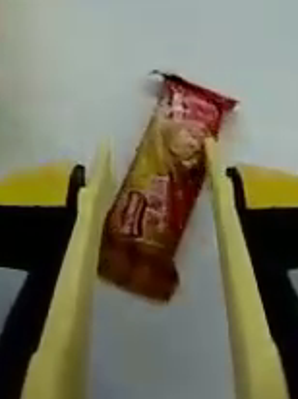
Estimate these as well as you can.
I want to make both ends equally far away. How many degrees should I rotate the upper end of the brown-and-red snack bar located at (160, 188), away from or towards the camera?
turn it 7 degrees towards the camera
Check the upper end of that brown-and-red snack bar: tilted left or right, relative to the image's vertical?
right
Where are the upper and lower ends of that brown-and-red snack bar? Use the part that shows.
(196, 81) and (122, 292)
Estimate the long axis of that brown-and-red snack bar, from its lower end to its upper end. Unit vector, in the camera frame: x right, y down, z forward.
(0.33, -0.94, 0.07)
